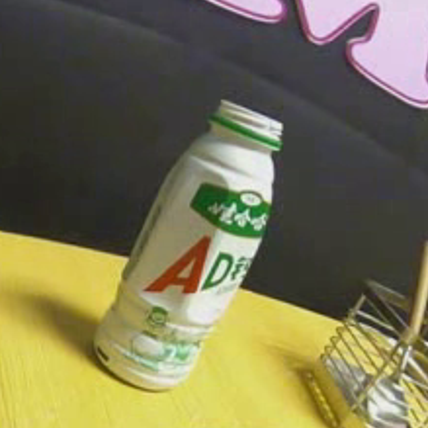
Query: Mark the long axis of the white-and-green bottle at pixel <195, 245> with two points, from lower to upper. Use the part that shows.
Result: <130, 382> and <249, 109>
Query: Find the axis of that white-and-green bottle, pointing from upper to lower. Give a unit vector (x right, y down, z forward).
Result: [-0.39, 0.92, 0.08]
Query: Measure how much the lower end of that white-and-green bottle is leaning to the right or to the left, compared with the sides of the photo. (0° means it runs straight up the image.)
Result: left by 24 degrees
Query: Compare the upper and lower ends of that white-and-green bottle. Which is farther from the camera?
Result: lower
